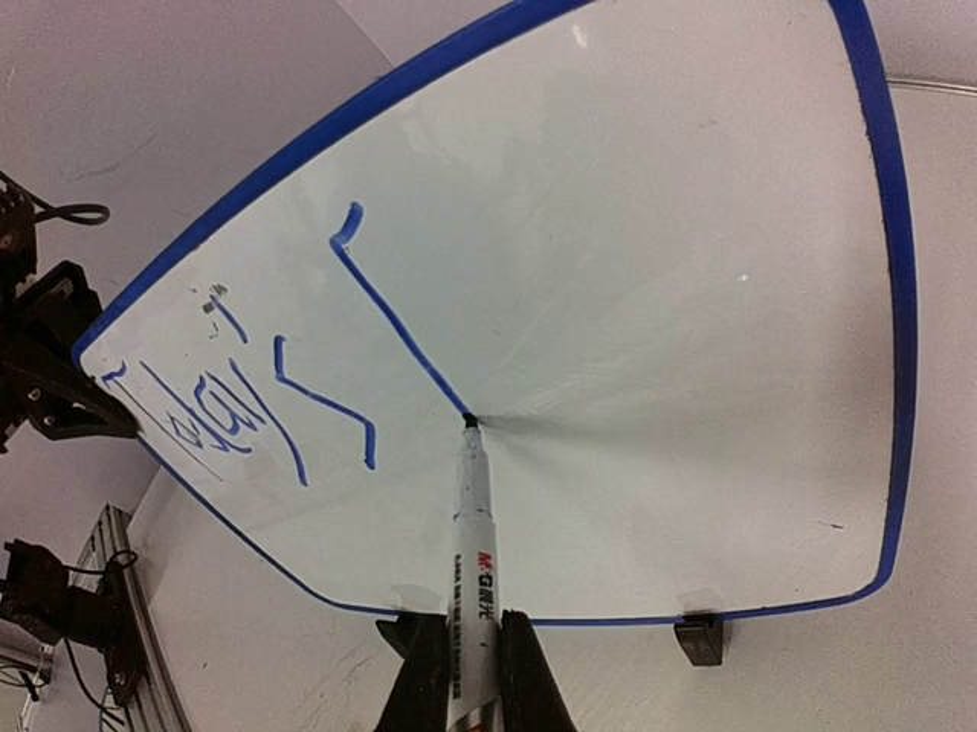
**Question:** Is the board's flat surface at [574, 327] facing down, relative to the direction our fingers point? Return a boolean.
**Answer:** True

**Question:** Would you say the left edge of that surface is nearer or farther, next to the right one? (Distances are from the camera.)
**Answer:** Farther

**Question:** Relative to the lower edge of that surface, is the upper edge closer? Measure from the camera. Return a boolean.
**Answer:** True

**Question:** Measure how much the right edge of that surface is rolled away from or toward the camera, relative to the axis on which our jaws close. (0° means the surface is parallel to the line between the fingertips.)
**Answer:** 17° toward

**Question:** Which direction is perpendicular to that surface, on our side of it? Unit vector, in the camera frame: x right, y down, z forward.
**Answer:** [-0.27, 0.64, -0.72]

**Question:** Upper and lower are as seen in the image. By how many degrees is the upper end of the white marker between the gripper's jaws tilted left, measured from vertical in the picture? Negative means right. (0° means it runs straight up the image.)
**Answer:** 0

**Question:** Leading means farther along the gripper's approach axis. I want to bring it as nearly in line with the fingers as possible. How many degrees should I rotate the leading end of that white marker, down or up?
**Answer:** Turn it 2° down

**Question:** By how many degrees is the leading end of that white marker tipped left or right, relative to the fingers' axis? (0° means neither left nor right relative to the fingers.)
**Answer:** 0°

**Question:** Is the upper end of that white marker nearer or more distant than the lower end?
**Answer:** More distant

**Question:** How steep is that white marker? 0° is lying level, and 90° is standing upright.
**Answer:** 20°

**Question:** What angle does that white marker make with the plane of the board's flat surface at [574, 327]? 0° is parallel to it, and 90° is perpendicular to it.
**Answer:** 68°

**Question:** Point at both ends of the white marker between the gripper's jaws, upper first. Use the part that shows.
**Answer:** [472, 415] and [474, 731]

